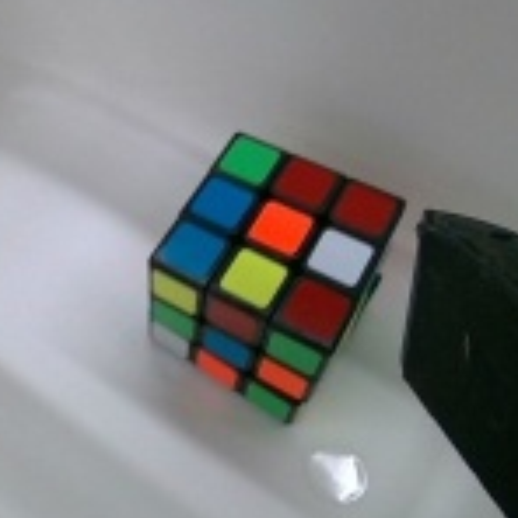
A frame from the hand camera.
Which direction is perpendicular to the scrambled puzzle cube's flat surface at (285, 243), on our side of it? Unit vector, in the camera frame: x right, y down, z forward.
x=0.08, y=-0.49, z=-0.87
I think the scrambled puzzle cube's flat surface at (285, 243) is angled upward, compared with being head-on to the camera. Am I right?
yes
